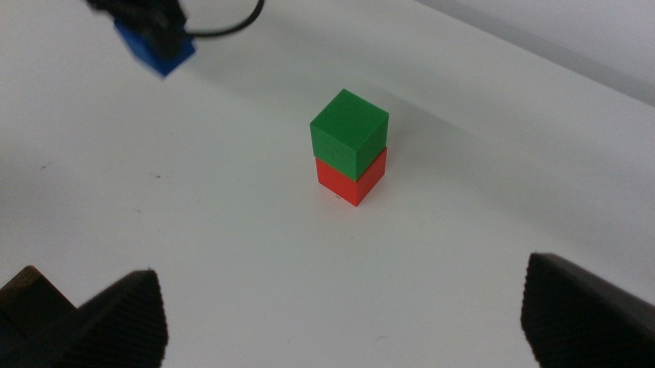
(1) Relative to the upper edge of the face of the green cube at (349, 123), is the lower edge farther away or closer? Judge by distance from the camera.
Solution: Closer
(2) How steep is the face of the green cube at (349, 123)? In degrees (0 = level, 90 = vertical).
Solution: 8 degrees
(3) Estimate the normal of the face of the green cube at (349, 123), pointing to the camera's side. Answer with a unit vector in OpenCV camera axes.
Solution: (-0.03, -0.37, -0.93)
